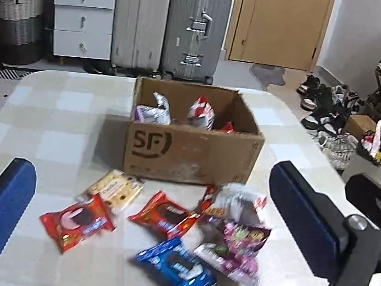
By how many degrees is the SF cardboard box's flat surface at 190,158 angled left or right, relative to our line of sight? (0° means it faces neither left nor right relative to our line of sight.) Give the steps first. Normal (right, down, forward): x=0.05, y=0.59, z=-0.80
Result: 3° right
